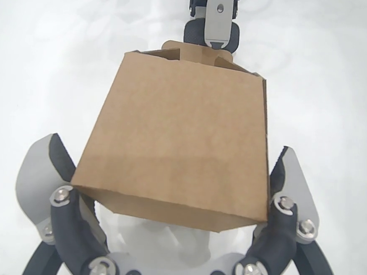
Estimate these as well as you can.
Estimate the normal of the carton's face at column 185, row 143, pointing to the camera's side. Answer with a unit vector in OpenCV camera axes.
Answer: x=0.07, y=-0.39, z=-0.92
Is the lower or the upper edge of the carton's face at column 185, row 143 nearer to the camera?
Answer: Lower
